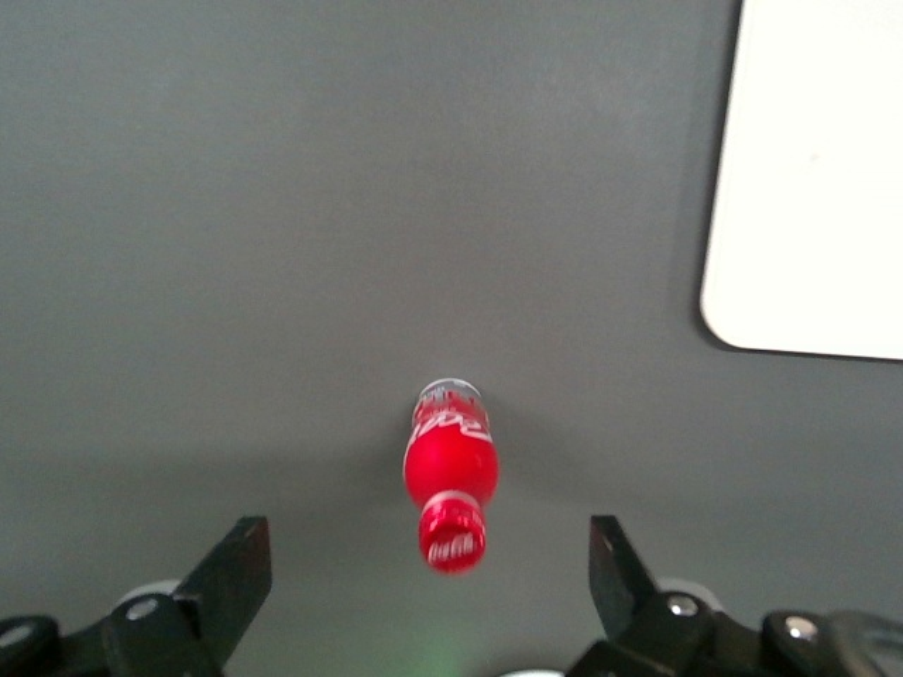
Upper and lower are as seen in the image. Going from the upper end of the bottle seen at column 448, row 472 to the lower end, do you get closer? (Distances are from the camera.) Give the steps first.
Ends: lower column 460, row 572; upper column 437, row 379
Axis, upper to lower (right, down, forward): x=0.07, y=0.32, z=-0.94
Result: Yes.
